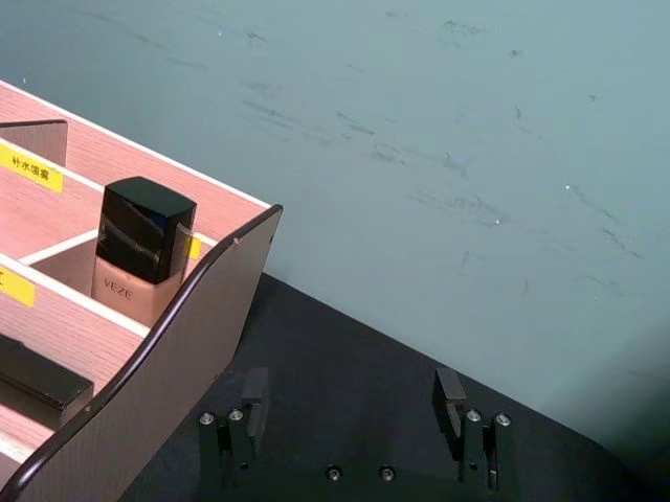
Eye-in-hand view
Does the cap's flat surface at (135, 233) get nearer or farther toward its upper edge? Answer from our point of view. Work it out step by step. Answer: Normal (right, down, forward): (-0.22, 0.36, -0.91)
Result: nearer
